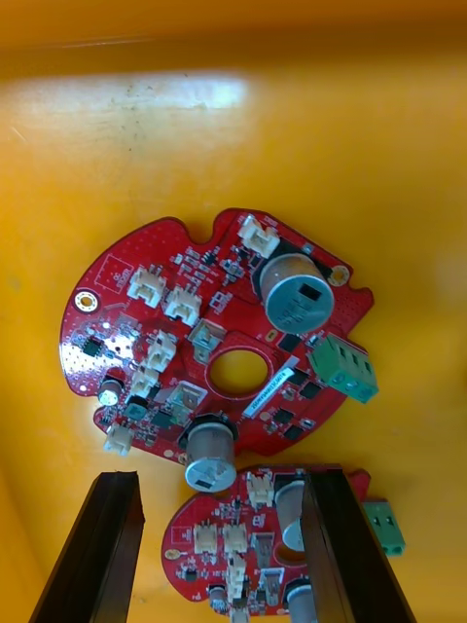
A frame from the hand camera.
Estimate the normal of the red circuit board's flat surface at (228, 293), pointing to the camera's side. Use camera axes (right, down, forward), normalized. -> x=0.07, y=0.49, z=-0.87
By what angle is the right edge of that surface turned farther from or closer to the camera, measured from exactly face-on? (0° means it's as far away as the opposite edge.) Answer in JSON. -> {"direction": "farther", "degrees": 3}
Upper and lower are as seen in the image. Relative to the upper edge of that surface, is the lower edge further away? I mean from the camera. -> yes
